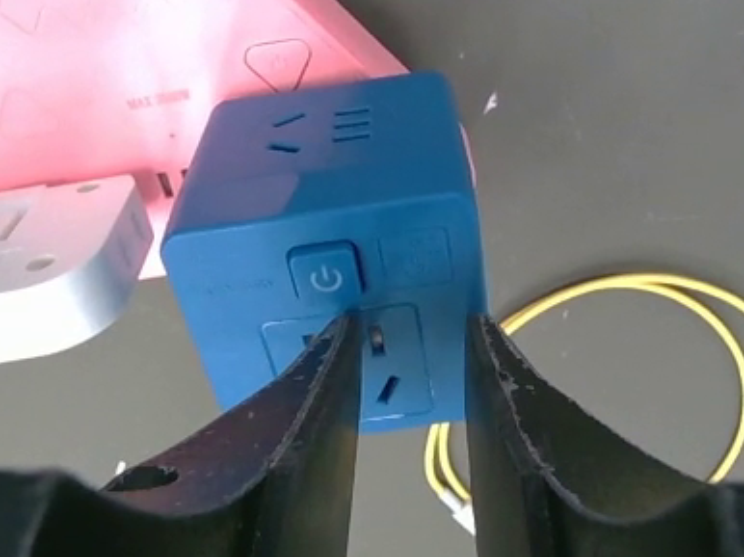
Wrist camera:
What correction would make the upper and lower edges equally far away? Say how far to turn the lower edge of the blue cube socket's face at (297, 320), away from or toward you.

turn it toward me by 37°

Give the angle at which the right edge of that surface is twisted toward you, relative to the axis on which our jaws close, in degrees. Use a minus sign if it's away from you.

-3

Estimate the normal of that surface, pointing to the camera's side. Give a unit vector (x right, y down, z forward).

x=0.00, y=0.56, z=-0.83

